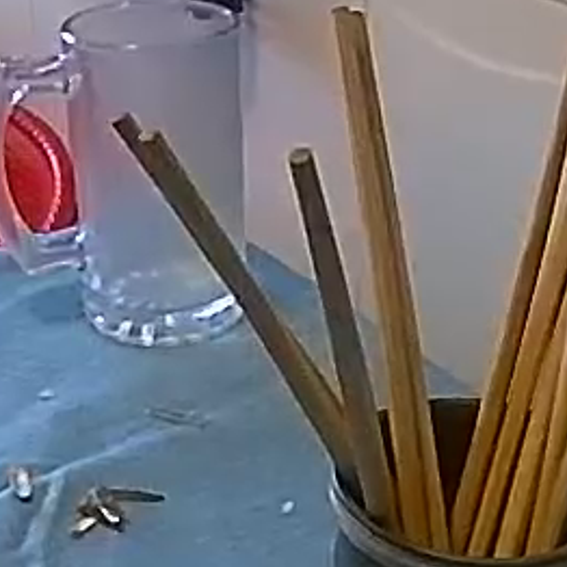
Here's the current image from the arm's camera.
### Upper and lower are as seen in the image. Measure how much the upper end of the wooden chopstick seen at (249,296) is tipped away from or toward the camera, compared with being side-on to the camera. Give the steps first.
Ends: upper (127,113); lower (367,482)
Axis, lower to upper (right, down, forward): x=-0.49, y=-0.79, z=-0.38
Result: 23 degrees toward

